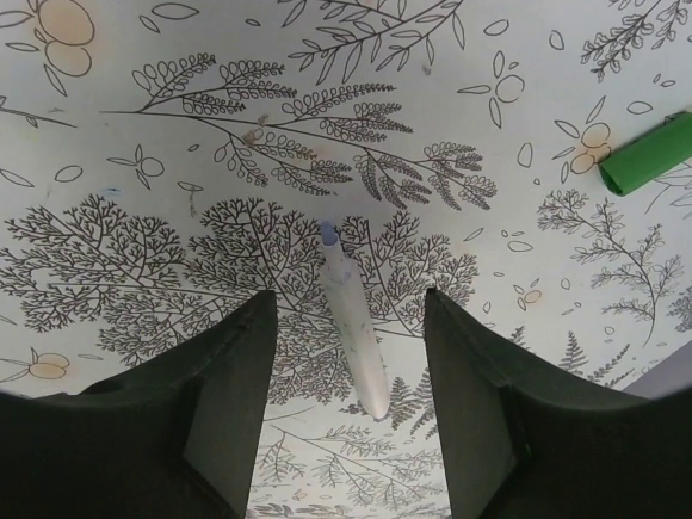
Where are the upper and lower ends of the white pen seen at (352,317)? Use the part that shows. (324,221) and (381,419)
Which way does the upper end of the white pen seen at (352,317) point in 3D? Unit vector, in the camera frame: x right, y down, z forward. (-0.19, -0.71, -0.67)
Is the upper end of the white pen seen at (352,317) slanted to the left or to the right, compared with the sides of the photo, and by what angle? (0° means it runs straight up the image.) 16 degrees left.
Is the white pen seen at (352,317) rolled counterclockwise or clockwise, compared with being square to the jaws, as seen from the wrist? CCW.
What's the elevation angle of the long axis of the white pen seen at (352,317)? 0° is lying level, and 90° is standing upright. 2 degrees.
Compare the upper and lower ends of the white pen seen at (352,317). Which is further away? Lower.
